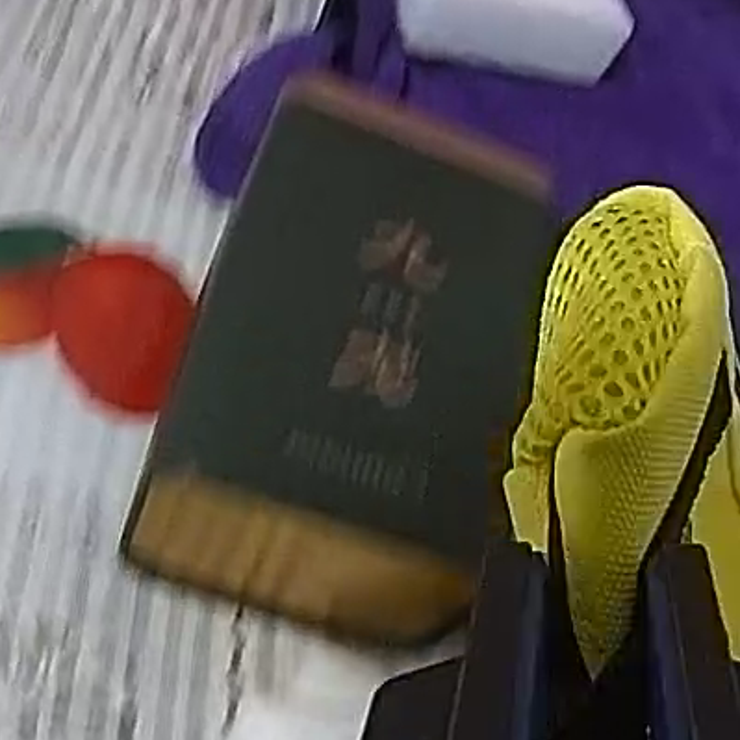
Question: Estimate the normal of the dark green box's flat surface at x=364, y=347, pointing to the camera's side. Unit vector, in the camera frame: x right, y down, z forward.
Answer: (0.30, -0.48, -0.83)

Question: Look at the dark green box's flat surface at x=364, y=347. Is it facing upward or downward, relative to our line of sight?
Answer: Up

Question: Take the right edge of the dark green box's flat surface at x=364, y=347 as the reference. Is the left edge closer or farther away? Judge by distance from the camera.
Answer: Closer

